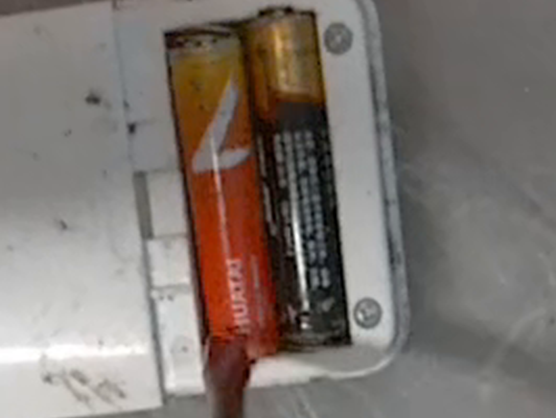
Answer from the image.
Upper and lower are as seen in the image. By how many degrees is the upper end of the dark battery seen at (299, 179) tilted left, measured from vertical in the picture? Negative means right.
6

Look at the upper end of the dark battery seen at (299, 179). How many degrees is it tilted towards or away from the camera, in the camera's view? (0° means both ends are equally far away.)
3 deg away.

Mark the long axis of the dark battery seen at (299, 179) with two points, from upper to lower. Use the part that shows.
(282, 7) and (316, 348)

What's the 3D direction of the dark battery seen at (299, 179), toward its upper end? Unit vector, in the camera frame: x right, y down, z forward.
[-0.11, -0.99, 0.03]

